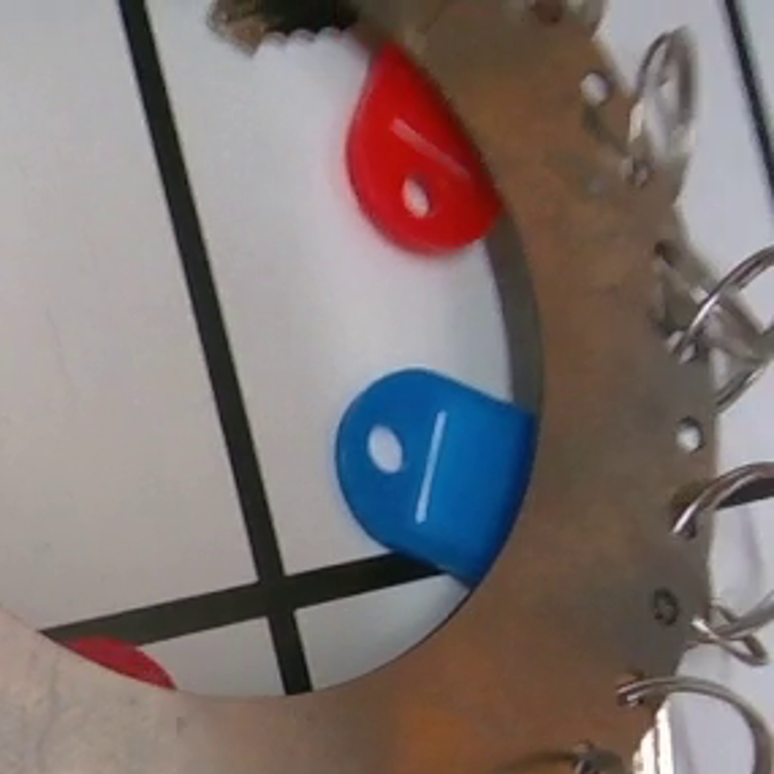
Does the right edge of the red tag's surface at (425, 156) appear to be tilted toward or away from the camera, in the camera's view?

Away from the camera

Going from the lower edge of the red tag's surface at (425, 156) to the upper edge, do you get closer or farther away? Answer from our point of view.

Farther away

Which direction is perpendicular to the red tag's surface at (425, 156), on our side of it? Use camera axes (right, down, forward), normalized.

(0.64, -0.28, -0.72)

